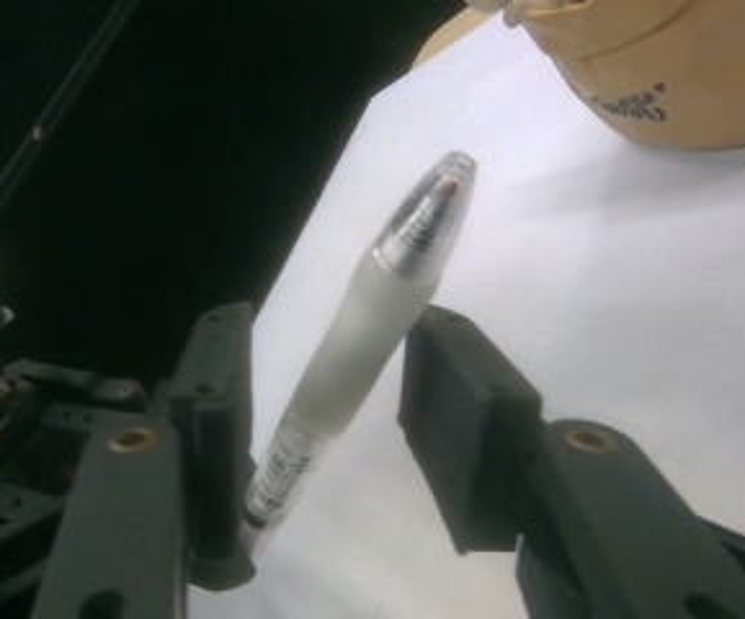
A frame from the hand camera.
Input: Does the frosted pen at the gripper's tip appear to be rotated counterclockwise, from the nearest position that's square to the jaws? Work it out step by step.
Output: Ends: lower (245,531); upper (471,159)
Axis, upper to lower (right, down, forward): (-0.42, 0.72, 0.56)
Fingers: (-0.16, -0.31, 0.94)
Result: No.
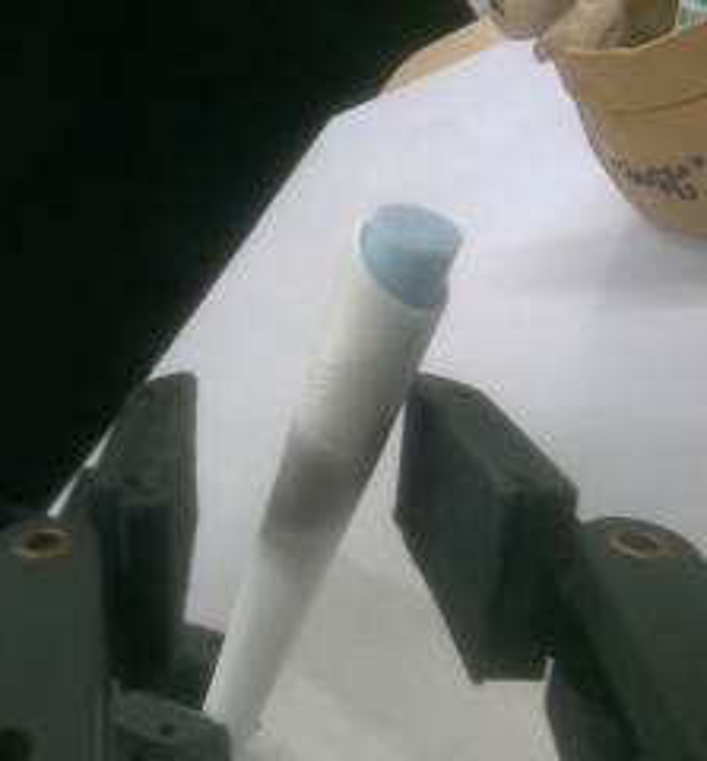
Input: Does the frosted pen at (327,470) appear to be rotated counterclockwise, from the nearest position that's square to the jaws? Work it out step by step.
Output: Ends: lower (219,741); upper (429,211)
Axis, upper to lower (right, down, forward): (-0.29, 0.76, 0.59)
Fingers: (-0.16, -0.31, 0.94)
Result: No.
